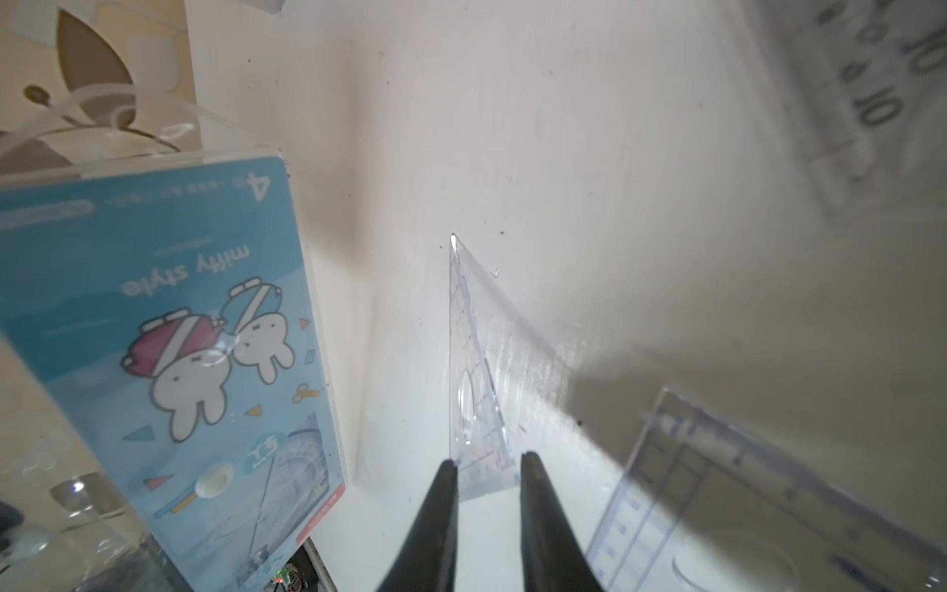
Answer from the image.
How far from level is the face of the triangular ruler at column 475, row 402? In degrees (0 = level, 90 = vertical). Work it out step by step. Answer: Normal (right, down, forward): [-0.66, 0.19, -0.73]
Up: [-0.66, 0.20, -0.72]
Result: 1 deg
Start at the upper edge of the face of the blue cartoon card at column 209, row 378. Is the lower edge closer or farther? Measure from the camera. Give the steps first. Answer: Normal (right, down, forward): [0.76, 0.34, -0.55]
Result: Farther
